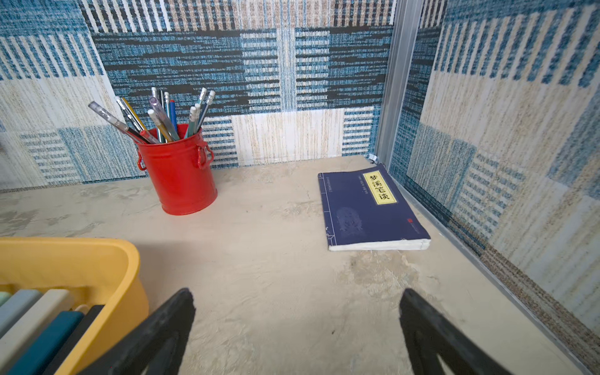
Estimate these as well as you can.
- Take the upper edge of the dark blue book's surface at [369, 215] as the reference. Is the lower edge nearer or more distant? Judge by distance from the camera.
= Nearer
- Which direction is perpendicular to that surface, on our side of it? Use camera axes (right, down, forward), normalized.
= x=-0.09, y=-0.85, z=-0.53
